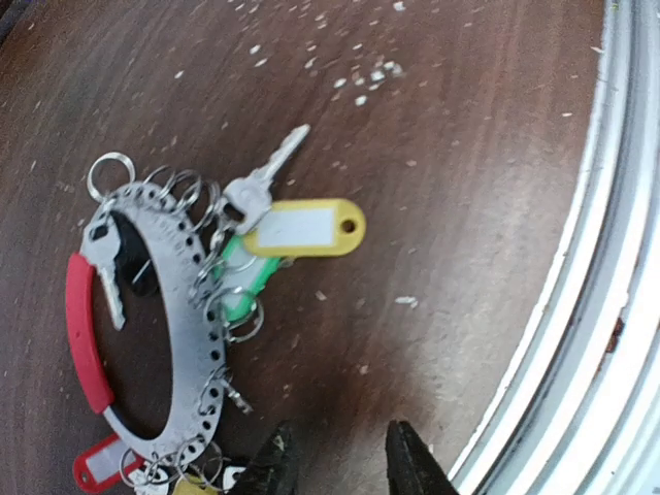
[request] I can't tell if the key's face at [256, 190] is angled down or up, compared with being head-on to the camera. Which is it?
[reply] Up
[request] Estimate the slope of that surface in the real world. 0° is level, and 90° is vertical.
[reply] 4 deg
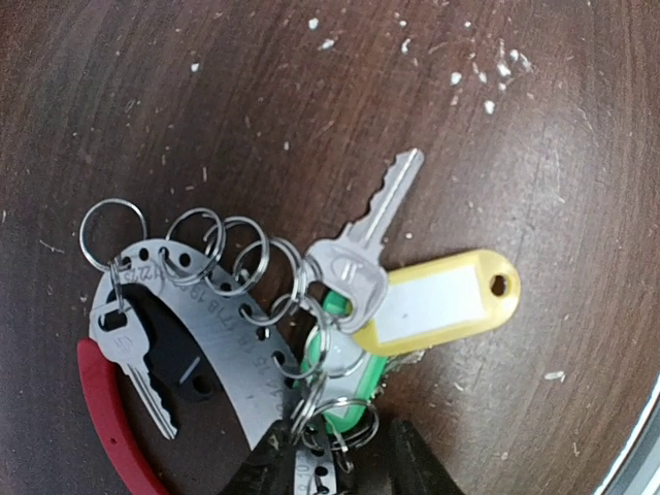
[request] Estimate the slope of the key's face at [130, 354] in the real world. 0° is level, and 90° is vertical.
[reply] 6 deg
